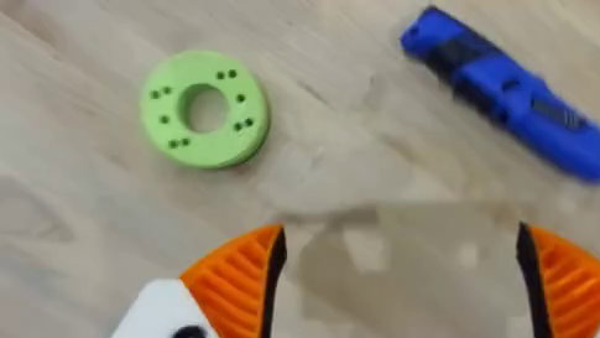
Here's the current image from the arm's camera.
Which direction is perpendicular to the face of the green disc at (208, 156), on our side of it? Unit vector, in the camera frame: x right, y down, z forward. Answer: [-0.10, -0.07, -0.99]
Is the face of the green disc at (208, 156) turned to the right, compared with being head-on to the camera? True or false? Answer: False.
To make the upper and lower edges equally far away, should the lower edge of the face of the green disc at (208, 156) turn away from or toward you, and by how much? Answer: Turn it 5° away from me.
